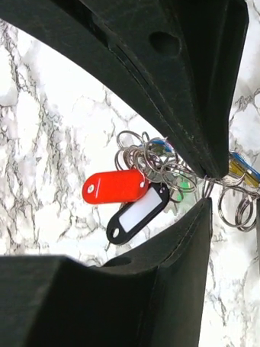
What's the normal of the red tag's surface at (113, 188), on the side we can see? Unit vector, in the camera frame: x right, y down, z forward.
x=-0.57, y=-0.22, z=-0.79
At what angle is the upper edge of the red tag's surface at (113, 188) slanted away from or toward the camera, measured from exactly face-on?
13 degrees away
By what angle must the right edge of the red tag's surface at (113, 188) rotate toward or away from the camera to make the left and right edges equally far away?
turn it 38 degrees away from the camera
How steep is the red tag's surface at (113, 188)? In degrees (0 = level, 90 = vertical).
17 degrees
